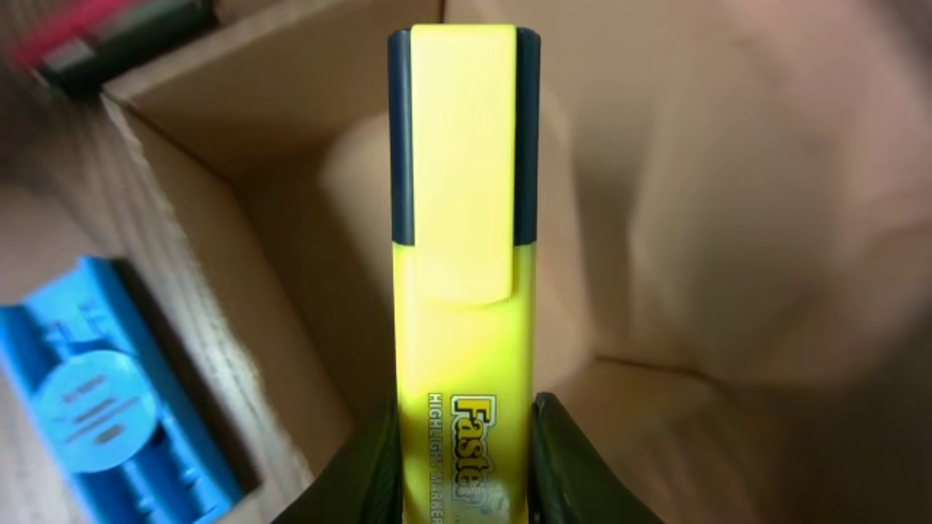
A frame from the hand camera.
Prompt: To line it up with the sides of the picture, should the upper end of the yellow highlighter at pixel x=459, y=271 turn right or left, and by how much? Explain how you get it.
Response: Ends: upper x=454, y=24; lower x=465, y=523
Result: Turn it right by 1°

